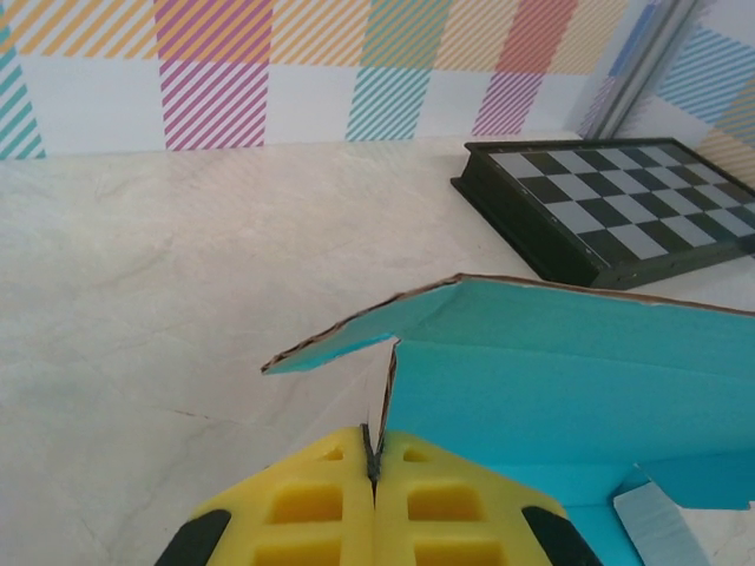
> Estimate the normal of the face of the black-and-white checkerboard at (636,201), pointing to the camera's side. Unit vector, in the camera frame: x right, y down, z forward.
(0.24, -0.70, -0.67)
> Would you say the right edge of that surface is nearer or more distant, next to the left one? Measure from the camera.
more distant
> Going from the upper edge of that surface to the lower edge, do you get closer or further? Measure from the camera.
closer
